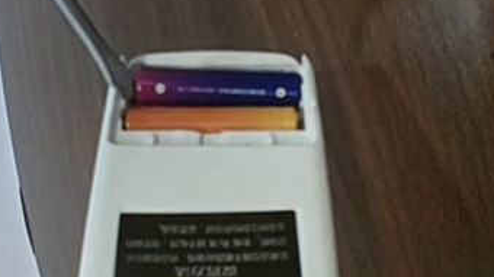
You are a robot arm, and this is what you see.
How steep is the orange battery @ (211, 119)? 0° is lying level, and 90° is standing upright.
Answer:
53 degrees
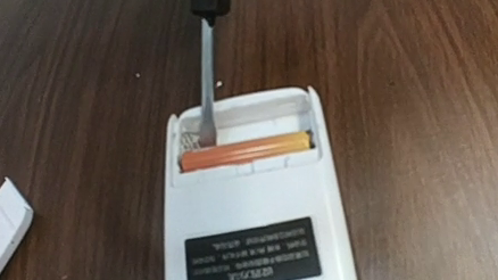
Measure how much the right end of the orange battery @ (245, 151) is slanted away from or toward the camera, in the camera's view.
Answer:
9 degrees toward
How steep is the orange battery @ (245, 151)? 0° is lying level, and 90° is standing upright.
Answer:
1 degree
